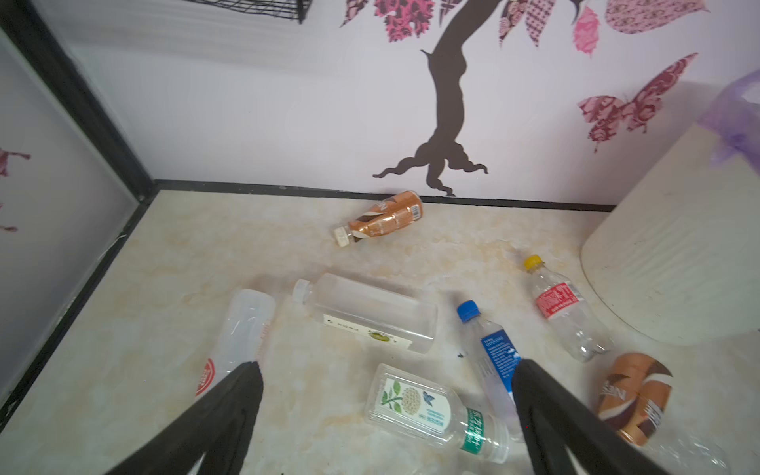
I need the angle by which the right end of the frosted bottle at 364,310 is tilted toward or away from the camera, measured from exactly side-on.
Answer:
5 degrees toward the camera
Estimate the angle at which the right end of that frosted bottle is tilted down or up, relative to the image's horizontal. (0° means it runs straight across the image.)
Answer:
19 degrees down
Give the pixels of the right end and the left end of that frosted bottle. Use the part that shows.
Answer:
434,334 and 294,287
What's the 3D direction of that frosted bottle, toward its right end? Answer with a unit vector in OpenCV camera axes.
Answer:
x=0.96, y=0.28, z=-0.10
